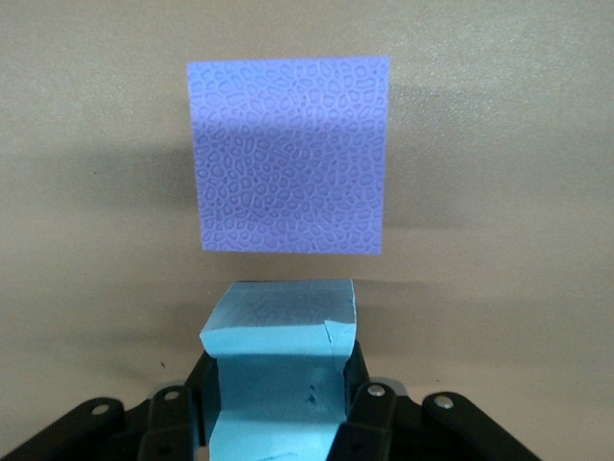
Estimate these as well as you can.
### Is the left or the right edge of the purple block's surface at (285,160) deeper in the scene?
The left edge.

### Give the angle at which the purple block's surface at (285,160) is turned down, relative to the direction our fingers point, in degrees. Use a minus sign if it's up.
9

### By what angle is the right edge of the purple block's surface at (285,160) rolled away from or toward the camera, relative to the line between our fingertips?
7° toward the camera.

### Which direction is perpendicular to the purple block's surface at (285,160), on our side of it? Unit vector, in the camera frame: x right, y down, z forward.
x=-0.12, y=0.27, z=-0.95

